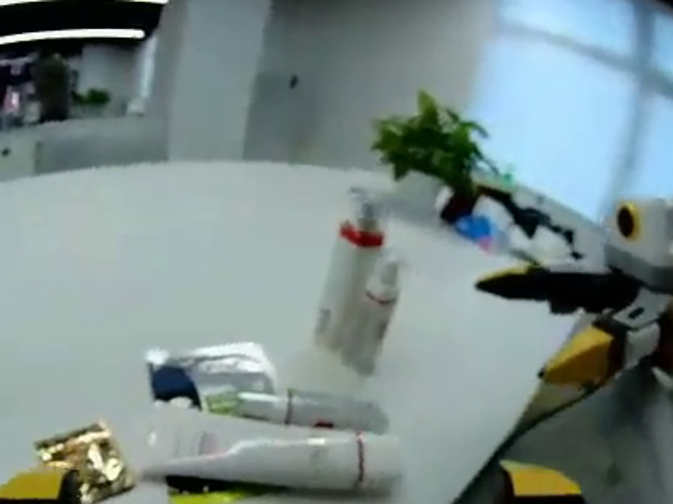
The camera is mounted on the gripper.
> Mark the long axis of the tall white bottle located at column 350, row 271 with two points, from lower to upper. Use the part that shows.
column 323, row 347 and column 374, row 194
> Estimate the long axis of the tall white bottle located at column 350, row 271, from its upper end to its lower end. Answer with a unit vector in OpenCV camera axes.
[-0.28, 0.91, 0.29]
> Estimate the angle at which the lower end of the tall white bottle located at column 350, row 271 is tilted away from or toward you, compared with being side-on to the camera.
Away by 20°
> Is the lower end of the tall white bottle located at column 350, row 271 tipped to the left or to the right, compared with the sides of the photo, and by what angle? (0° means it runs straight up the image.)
Left by 18°
